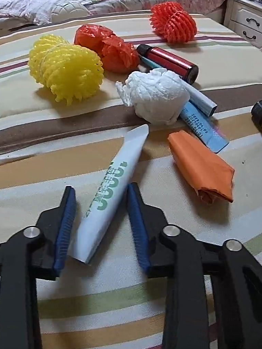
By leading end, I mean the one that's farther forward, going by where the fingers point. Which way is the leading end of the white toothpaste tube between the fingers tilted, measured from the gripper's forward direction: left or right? Right
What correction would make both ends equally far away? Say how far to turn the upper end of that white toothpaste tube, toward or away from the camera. Turn it 24° toward the camera
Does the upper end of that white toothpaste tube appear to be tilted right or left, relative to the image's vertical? Right
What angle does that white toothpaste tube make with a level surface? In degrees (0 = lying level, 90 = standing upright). 2°
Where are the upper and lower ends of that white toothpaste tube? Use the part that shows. (141,122) and (76,259)
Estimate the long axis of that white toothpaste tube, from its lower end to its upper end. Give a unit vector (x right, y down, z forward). x=0.34, y=-0.82, z=0.46
